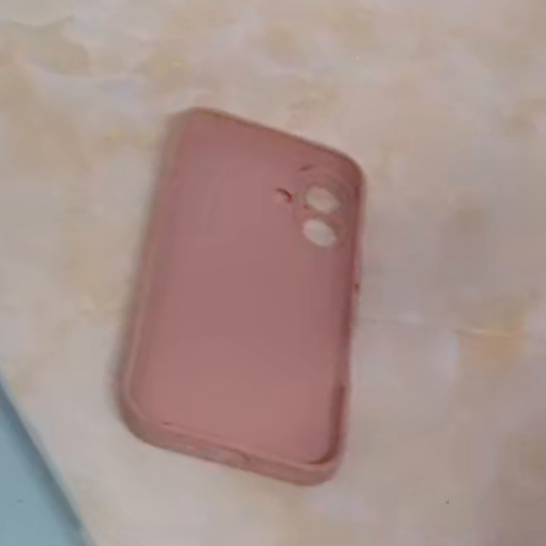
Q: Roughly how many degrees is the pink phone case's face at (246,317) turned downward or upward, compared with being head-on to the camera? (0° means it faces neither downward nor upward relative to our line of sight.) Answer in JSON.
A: {"direction": "up", "degrees": 45}
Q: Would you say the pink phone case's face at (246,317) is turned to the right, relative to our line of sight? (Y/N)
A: Y
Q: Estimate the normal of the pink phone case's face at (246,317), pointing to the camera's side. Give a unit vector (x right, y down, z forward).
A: (0.22, -0.71, -0.67)
